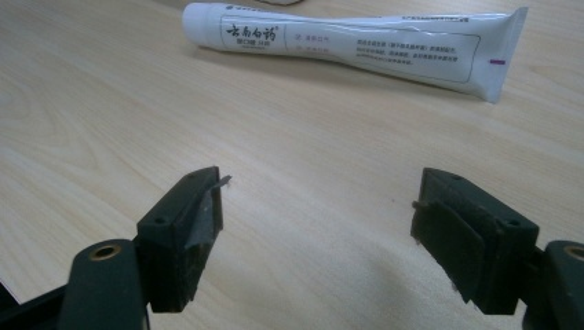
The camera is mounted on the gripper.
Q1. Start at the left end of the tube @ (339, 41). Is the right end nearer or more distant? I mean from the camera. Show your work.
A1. Ends: right (513, 59); left (182, 25)
Axis, left to right (right, down, forward): [0.95, 0.20, -0.23]
Result: nearer

